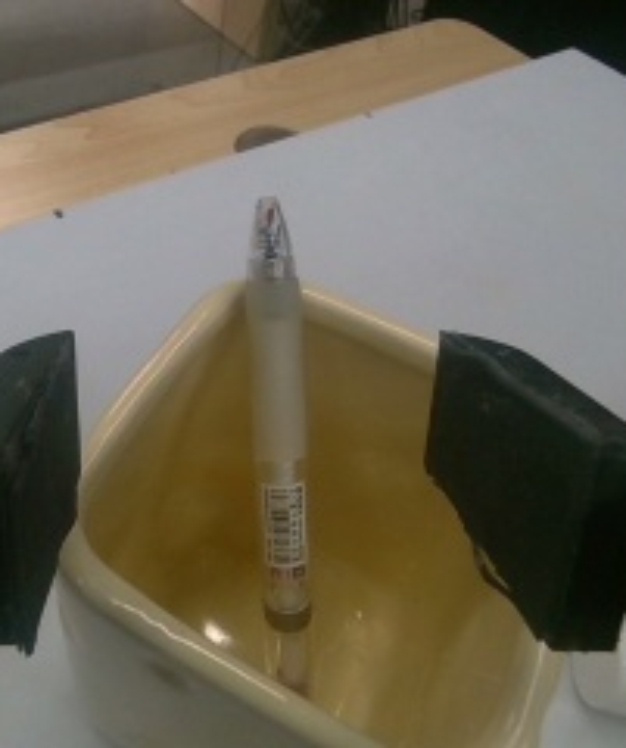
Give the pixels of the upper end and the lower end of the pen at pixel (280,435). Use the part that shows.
(268,197) and (292,690)
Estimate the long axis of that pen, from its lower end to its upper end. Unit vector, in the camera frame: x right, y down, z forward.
x=-0.03, y=-0.96, z=-0.28
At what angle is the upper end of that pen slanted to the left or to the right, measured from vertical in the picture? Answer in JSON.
{"direction": "left", "degrees": 3}
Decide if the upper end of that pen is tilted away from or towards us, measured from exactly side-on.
Towards
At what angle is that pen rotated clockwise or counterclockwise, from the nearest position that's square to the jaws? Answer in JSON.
{"direction": "CCW", "degrees": 5}
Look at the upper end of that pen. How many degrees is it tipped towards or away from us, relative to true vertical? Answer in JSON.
{"direction": "away", "degrees": 31}
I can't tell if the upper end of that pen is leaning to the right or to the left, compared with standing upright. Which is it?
Left
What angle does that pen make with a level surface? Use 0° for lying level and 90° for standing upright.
53°
